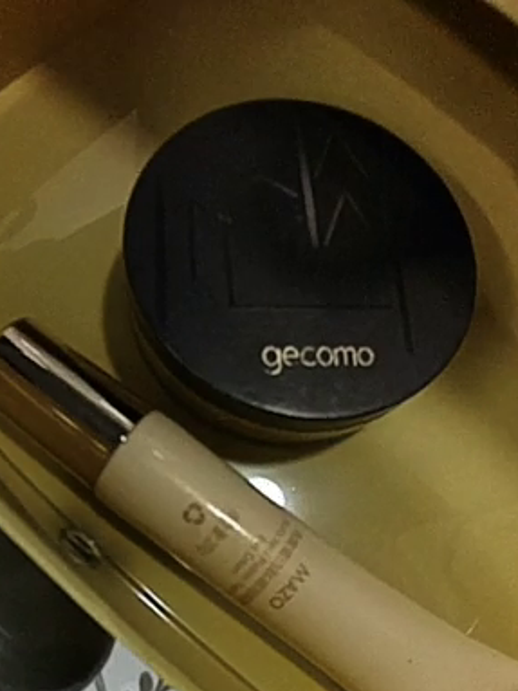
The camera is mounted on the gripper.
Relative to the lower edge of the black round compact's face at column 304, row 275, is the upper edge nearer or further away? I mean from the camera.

Further away.

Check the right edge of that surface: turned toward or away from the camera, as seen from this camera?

Away from the camera.

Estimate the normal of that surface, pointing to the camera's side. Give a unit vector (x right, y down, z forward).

(0.12, -0.31, -0.94)

